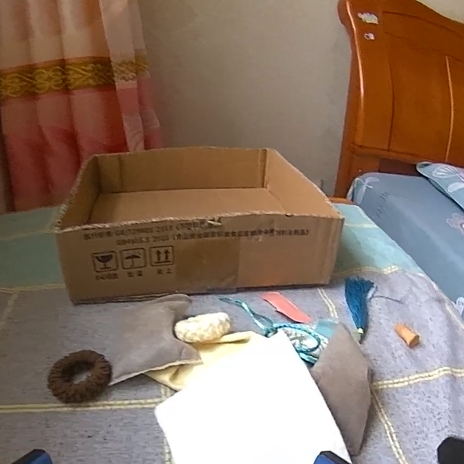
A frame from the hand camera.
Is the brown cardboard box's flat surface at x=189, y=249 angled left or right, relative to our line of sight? right
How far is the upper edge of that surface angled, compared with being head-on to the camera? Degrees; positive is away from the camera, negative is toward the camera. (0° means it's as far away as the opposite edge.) -30
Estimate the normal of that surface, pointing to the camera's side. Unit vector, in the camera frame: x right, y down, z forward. (0.21, 0.45, -0.87)
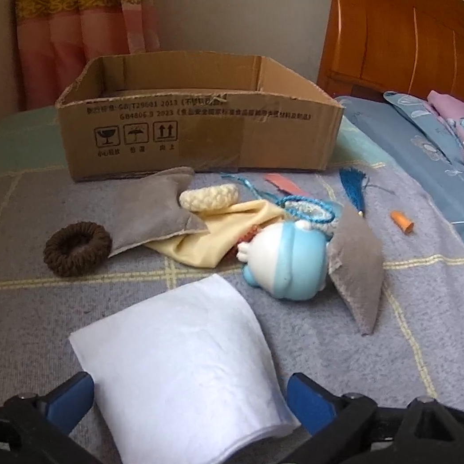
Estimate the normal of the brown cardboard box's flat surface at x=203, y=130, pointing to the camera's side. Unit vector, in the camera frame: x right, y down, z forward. (0.23, 0.66, -0.71)
